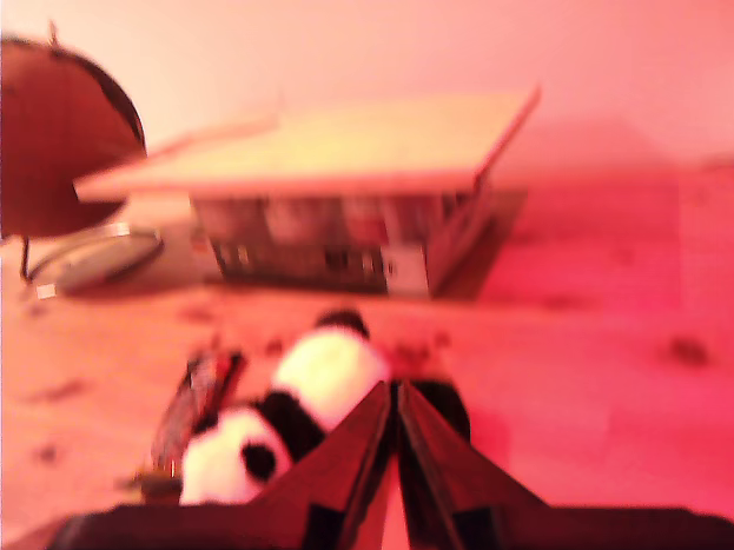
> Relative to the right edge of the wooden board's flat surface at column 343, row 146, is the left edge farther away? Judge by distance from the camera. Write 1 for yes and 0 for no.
1
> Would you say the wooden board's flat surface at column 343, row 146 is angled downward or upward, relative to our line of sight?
up
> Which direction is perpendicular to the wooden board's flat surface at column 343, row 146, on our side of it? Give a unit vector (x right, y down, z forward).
(-0.19, -0.87, -0.46)
